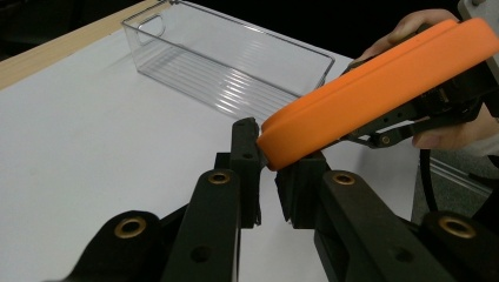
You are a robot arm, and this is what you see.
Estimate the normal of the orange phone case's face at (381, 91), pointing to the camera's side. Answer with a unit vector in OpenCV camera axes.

(-0.12, -0.04, -0.99)

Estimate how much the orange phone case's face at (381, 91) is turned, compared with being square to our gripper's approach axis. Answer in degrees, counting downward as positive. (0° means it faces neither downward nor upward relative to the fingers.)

-20

